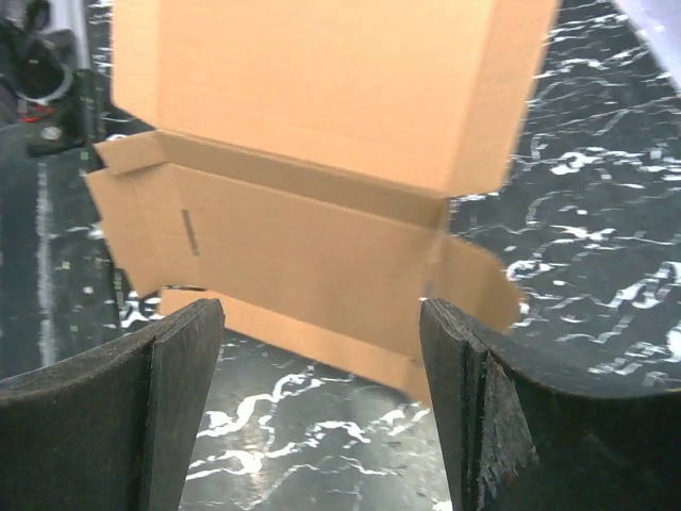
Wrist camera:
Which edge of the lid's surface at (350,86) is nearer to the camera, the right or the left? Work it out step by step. Normal (right, down, forward): [-0.37, 0.26, -0.89]
Result: right
